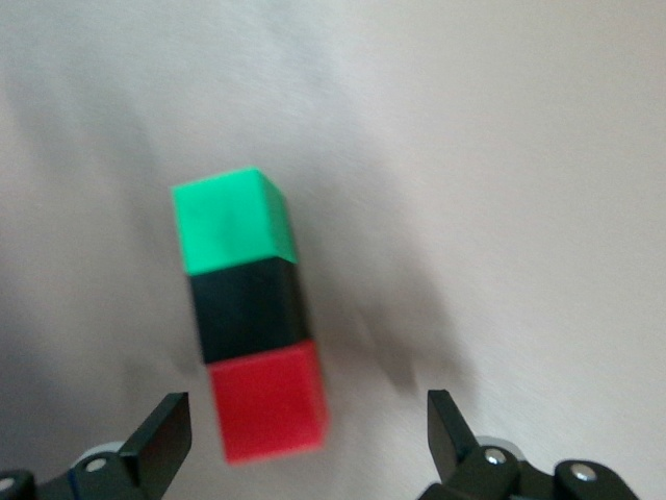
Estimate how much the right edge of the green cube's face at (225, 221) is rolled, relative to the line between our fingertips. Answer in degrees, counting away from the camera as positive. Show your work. Normal (right, down, forward): (-0.12, -0.14, -0.98)
Line between the fingertips: (1.00, -0.01, 0.00)
Result: -7
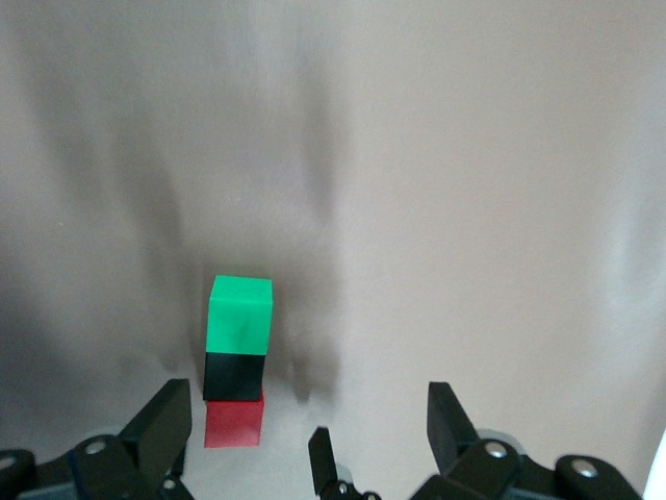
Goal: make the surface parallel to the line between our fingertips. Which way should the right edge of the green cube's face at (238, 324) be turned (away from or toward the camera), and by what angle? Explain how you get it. Normal (right, down, forward): (0.16, 0.30, -0.94)
Line between the fingertips: (1.00, -0.02, -0.01)
Result: turn it 10° toward the camera
